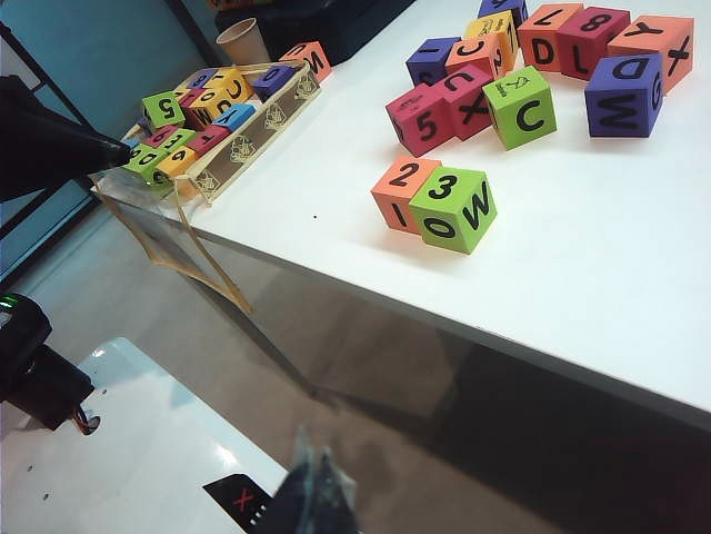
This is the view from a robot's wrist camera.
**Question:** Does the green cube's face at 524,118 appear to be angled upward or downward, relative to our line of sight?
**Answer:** Down

